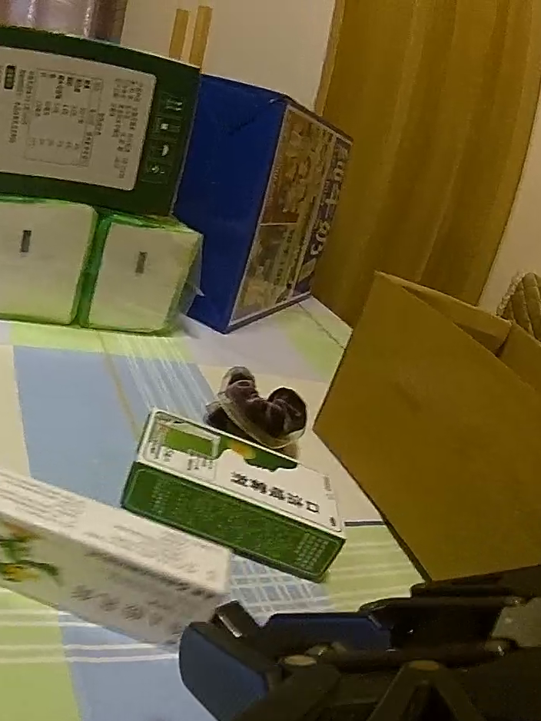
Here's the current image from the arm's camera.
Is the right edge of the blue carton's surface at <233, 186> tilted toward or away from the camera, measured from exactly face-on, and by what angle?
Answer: 19 deg toward.
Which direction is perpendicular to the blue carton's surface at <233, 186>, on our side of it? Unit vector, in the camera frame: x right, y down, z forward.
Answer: [-0.28, 0.25, -0.93]
